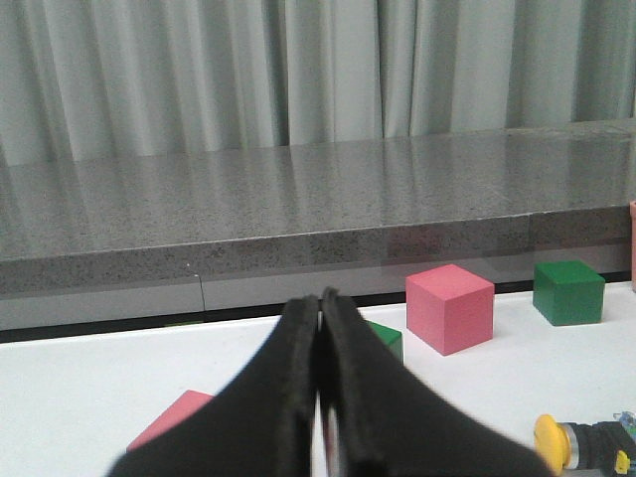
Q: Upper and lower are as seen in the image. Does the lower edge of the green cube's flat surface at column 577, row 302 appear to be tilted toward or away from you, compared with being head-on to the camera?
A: away from me
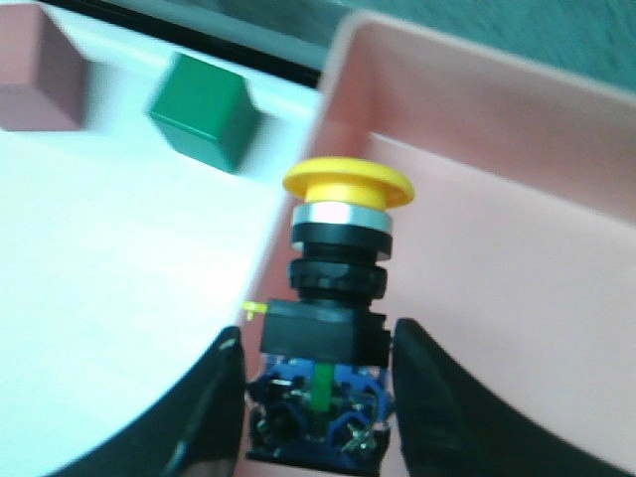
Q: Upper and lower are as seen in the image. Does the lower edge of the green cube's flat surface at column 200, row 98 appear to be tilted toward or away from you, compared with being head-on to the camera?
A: toward me
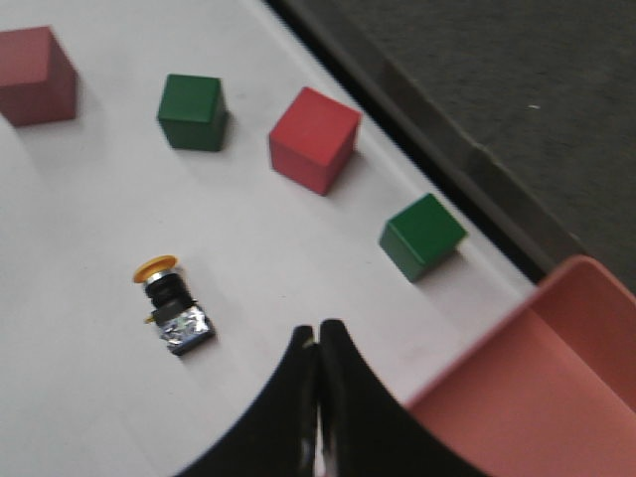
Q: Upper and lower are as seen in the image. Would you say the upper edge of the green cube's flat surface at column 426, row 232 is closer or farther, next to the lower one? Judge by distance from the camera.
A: farther
